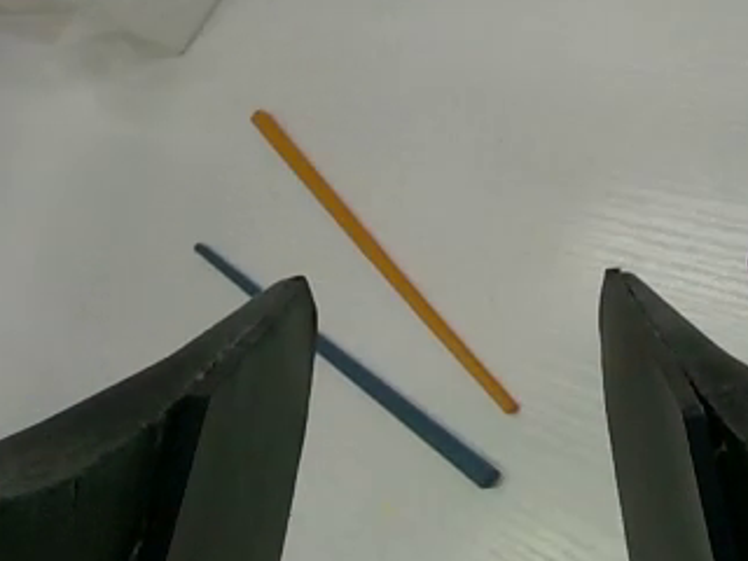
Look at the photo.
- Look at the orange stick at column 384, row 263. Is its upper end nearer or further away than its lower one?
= Further away.
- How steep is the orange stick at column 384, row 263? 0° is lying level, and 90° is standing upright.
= 1 degree.
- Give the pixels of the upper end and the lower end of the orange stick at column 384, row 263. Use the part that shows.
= column 255, row 112 and column 514, row 413
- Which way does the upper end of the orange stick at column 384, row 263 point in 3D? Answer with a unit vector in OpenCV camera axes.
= [-0.53, -0.63, 0.57]
